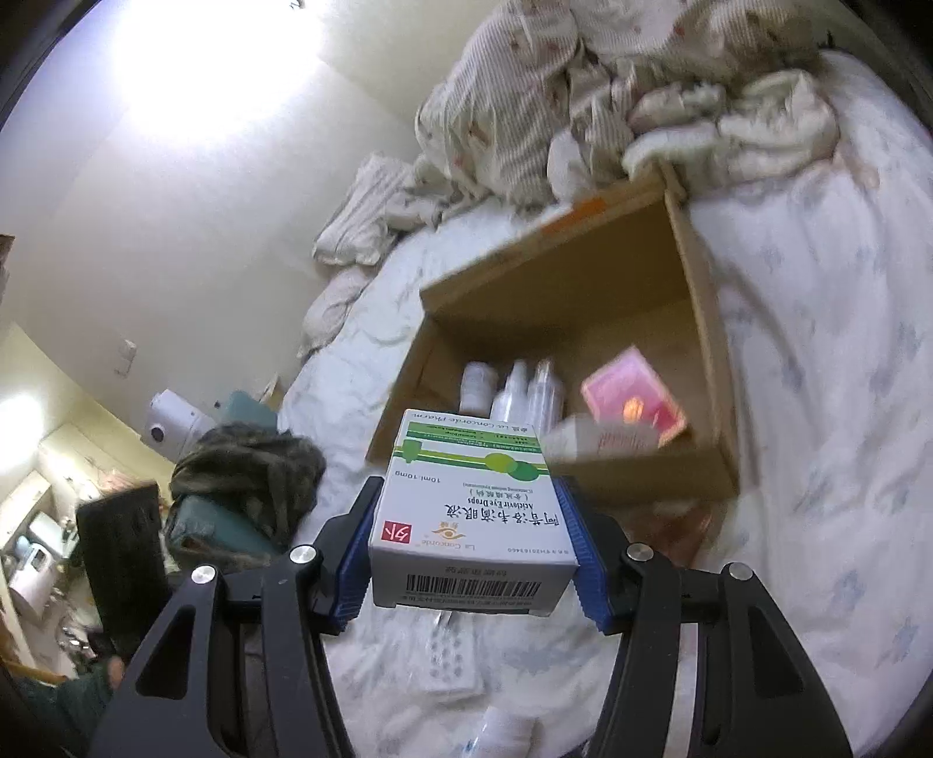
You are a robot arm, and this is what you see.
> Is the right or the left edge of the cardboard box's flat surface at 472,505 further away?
Right
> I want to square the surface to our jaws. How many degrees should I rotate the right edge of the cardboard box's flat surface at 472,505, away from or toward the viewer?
Turn it 6° toward the viewer
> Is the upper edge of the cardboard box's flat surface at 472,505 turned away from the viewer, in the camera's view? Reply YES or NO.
YES
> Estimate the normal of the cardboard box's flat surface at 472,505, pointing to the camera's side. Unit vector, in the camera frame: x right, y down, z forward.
x=0.11, y=-0.92, z=-0.37
